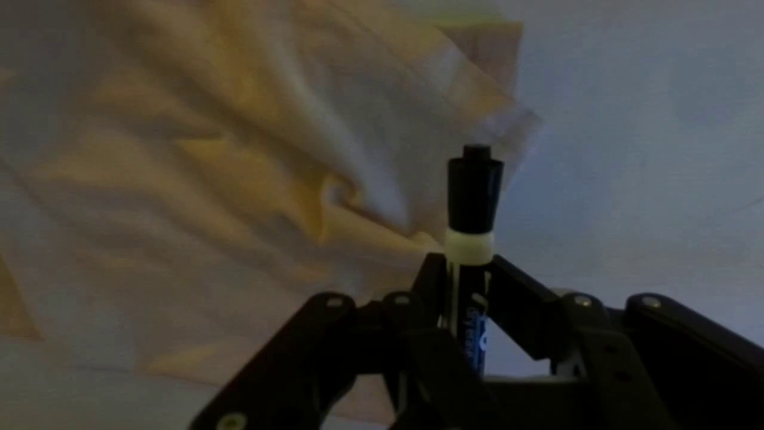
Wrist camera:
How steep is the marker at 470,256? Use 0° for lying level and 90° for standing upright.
5 deg
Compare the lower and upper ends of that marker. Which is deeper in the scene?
lower
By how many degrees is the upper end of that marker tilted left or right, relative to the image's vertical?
2 deg right
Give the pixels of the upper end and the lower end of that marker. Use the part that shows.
473,145 and 467,373
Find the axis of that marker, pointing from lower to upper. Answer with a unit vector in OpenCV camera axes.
x=-0.03, y=-0.96, z=-0.27
